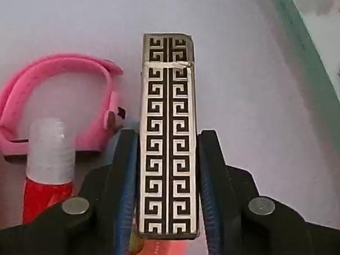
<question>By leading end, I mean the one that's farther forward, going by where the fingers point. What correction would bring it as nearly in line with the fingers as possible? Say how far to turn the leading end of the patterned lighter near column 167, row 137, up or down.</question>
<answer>Turn it 42 deg down.</answer>
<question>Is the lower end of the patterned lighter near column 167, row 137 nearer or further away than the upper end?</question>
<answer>Nearer.</answer>
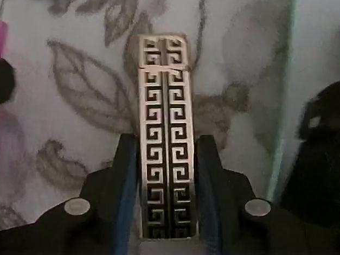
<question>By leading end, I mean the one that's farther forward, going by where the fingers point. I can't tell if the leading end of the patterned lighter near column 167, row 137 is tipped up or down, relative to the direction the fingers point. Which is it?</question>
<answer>Up.</answer>
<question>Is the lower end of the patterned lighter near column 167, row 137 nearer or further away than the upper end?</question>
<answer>Nearer.</answer>
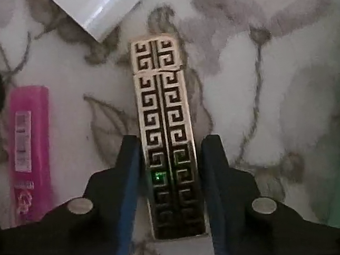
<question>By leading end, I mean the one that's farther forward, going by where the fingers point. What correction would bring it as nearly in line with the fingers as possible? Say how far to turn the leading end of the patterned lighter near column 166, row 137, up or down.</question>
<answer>Turn it 54 deg down.</answer>
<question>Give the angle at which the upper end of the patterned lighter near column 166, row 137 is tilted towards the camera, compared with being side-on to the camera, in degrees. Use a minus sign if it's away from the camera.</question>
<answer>-8</answer>
